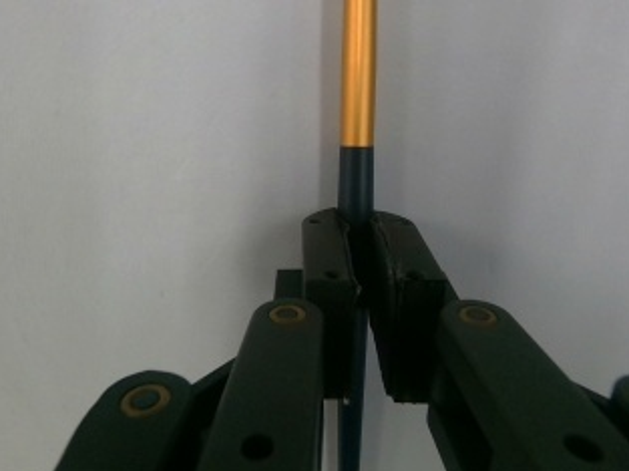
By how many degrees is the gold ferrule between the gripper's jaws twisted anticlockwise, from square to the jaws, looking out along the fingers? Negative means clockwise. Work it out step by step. Ends: upper (360, 0); lower (356, 145)
Axis, lower to upper (right, down, forward): (0.01, -0.97, -0.24)
Fingers: (-0.01, -0.29, 0.96)
Result: 0
